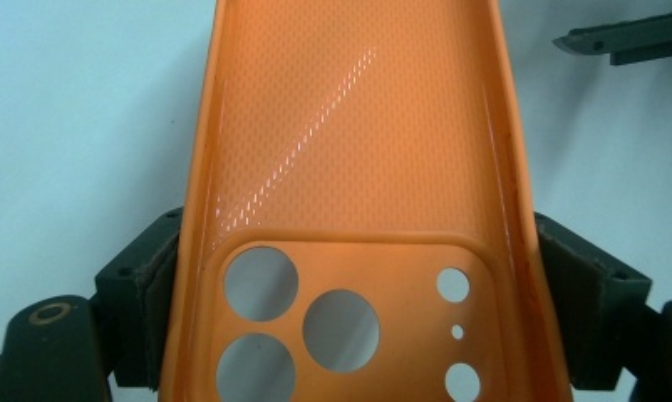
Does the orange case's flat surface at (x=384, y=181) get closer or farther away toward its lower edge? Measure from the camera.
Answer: closer
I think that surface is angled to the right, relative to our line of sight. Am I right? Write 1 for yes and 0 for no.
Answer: 1
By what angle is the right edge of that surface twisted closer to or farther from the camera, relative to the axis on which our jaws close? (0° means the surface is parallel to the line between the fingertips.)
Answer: farther by 2 degrees
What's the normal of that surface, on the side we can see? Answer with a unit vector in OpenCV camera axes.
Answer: x=0.09, y=-0.36, z=-0.93
